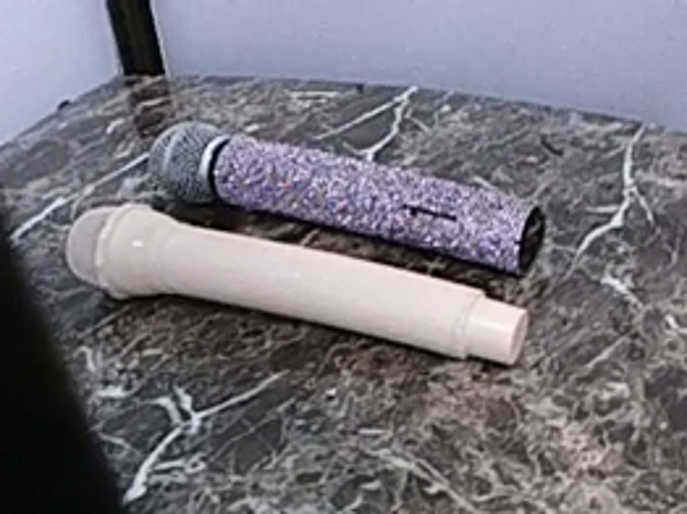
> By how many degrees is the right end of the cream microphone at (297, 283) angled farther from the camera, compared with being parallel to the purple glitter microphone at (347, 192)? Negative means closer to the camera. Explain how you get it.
Ends: right (523, 340); left (67, 239)
Axis, left to right (right, down, forward): x=0.90, y=0.20, z=-0.40
Other ends: right (540, 245); left (151, 153)
Other axis, left to right: x=0.84, y=0.24, z=-0.49
Result: 6
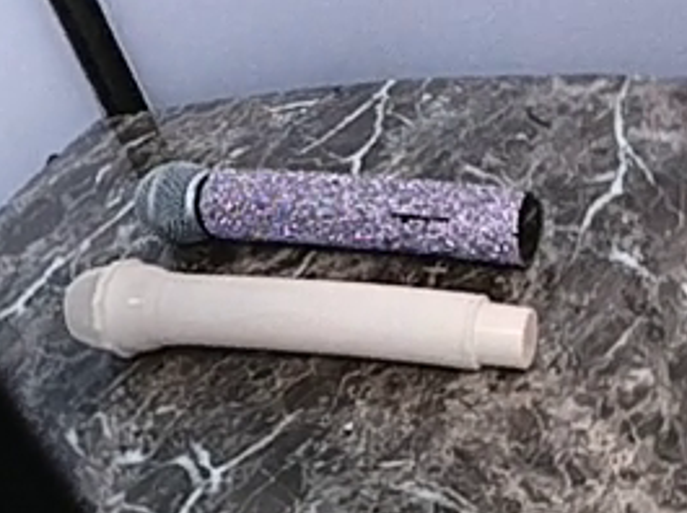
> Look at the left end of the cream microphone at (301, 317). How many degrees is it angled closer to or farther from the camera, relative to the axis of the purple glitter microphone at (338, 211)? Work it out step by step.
Ends: left (65, 308); right (536, 340)
Axis, right to left (right, down, forward): x=-0.90, y=-0.04, z=0.43
Other ends: left (136, 202); right (540, 234)
Other axis, right to left: x=-0.84, y=-0.09, z=0.53
Result: 6° closer.
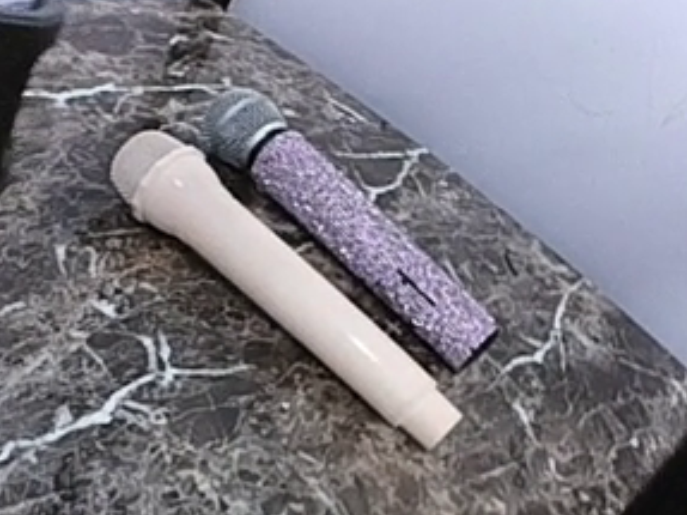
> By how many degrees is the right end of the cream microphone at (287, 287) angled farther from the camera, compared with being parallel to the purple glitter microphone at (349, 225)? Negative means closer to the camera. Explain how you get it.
Ends: right (445, 436); left (127, 142)
Axis, left to right (right, down, forward): x=0.72, y=0.66, z=-0.23
Other ends: right (479, 351); left (215, 103)
Other axis, left to right: x=0.67, y=0.66, z=-0.34
Result: 7
